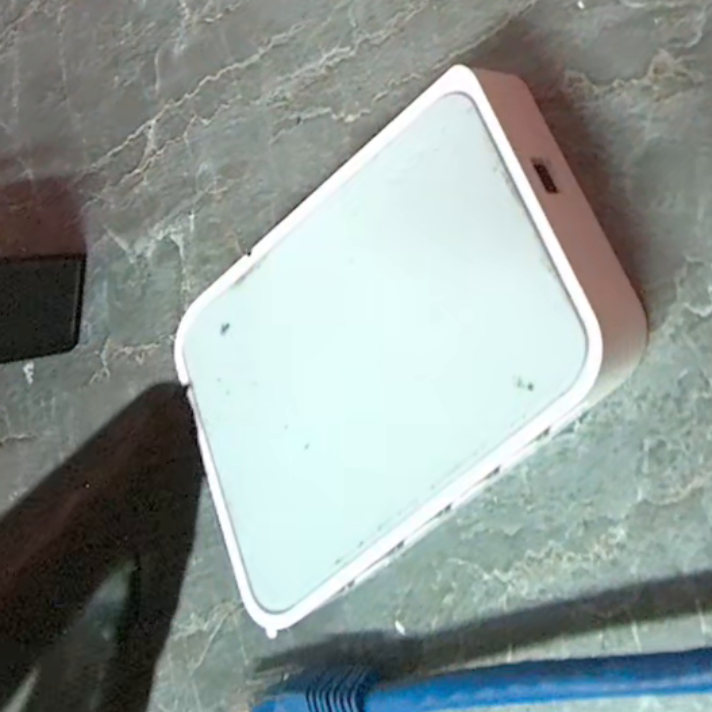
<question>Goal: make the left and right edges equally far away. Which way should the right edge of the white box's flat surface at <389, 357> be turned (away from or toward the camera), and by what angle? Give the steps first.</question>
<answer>Normal (right, down, forward): [-0.66, 0.12, -0.74]
Result: Turn it away from the camera by 40 degrees.</answer>
